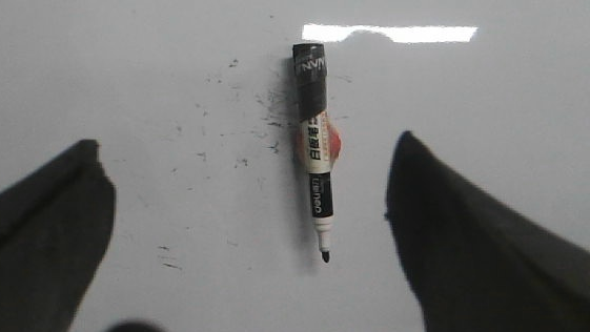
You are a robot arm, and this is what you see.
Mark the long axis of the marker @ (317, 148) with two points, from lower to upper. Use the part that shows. (326, 262) and (310, 43)
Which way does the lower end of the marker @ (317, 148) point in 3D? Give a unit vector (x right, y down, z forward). x=0.06, y=0.97, z=0.22
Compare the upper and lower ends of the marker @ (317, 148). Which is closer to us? upper
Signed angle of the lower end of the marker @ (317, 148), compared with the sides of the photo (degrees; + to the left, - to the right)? -4
